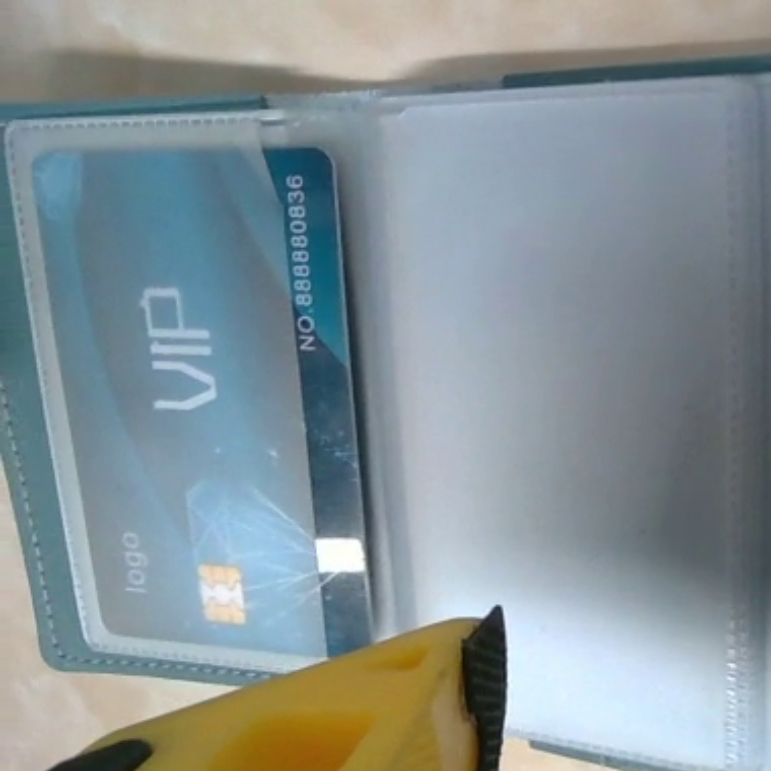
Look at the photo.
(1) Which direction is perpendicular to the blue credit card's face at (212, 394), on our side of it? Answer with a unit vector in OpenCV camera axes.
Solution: (-0.50, 0.24, -0.83)
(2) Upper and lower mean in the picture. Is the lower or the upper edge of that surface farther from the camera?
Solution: lower
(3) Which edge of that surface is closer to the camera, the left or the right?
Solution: right
